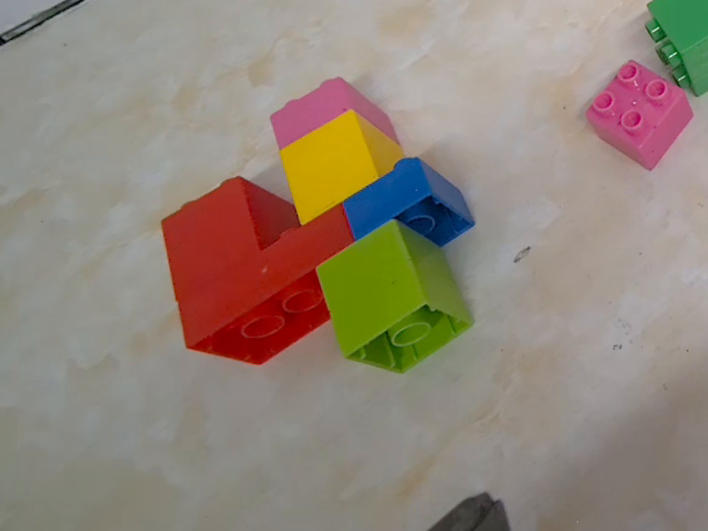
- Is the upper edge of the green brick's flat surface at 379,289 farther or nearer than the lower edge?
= farther
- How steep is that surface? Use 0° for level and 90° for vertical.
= 2°
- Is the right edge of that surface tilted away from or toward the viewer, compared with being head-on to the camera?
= toward the viewer
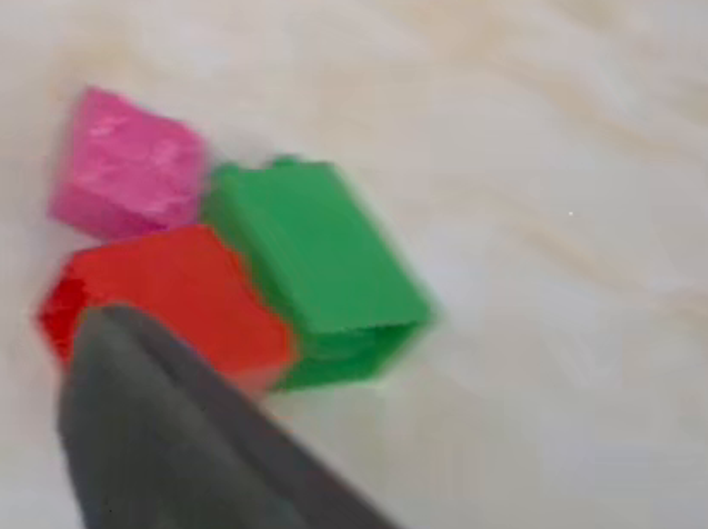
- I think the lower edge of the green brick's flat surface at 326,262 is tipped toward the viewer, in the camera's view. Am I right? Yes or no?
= yes
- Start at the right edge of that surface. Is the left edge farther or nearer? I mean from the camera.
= nearer
